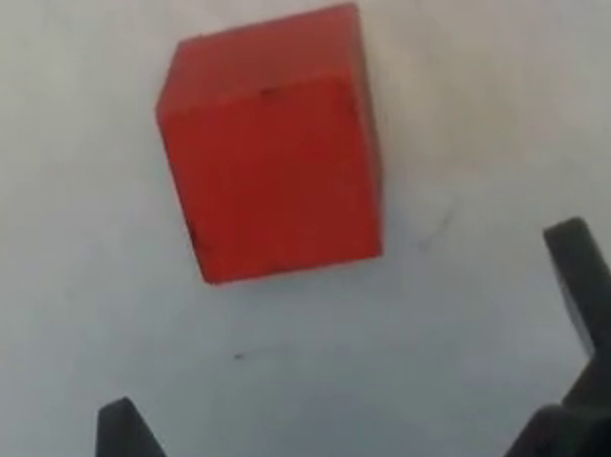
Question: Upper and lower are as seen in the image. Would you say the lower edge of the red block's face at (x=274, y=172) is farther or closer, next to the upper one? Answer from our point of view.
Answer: Farther

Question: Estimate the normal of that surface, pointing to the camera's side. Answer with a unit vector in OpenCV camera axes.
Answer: [-0.03, 0.45, -0.89]

